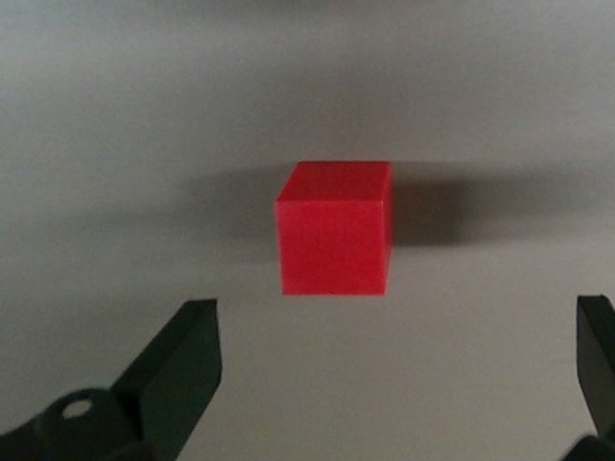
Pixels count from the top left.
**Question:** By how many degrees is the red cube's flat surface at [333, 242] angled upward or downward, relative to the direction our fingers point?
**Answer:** 6 degrees down

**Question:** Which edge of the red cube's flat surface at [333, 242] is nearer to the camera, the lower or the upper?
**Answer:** upper

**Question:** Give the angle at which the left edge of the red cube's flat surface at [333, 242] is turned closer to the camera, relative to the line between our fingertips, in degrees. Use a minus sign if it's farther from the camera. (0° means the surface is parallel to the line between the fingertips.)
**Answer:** 1

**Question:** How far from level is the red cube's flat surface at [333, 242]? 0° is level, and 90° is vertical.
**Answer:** 2 degrees

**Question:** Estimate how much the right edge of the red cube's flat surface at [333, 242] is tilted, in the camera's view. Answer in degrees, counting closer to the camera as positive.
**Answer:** 9

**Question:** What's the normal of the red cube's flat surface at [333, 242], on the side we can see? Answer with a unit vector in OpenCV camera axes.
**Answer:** [-0.17, 0.43, -0.89]

